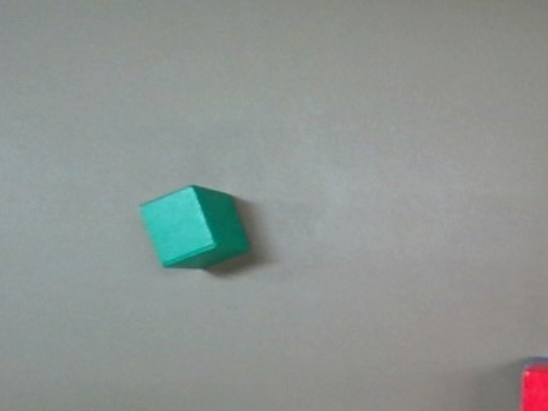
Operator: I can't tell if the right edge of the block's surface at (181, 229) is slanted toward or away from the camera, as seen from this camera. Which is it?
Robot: toward the camera
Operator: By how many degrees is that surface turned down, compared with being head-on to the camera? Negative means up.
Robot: -7
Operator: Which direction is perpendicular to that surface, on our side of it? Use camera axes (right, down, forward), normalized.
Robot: [-0.45, -0.15, -0.88]
